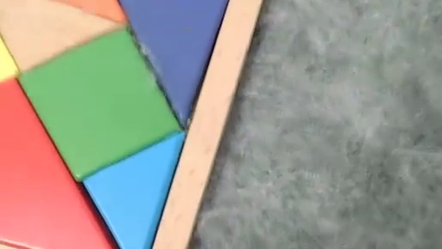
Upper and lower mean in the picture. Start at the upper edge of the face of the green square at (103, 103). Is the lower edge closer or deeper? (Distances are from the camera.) Closer
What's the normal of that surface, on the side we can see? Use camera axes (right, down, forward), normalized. [0.00, -0.18, -0.98]
